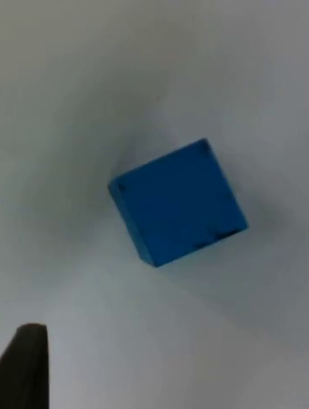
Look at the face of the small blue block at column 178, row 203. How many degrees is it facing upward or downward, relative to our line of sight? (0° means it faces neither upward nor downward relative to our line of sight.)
up by 3 deg

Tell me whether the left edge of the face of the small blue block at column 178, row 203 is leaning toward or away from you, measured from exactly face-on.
toward

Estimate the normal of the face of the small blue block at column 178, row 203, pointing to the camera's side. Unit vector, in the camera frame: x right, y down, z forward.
(0.19, -0.04, -0.98)

